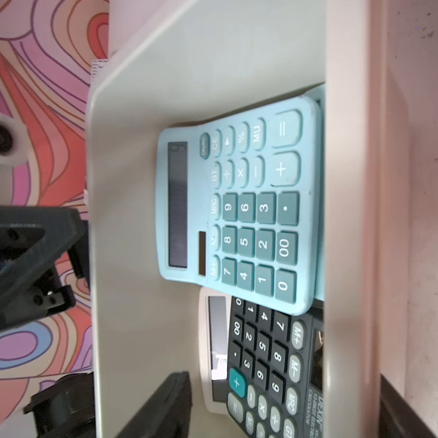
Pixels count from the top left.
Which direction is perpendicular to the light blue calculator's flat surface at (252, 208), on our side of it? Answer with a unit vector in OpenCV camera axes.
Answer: [-0.79, 0.03, -0.62]
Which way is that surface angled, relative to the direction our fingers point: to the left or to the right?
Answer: To the left
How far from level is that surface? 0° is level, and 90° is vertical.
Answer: 3°
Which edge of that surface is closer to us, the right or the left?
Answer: The right edge
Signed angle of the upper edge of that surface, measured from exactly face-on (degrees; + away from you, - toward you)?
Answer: 0
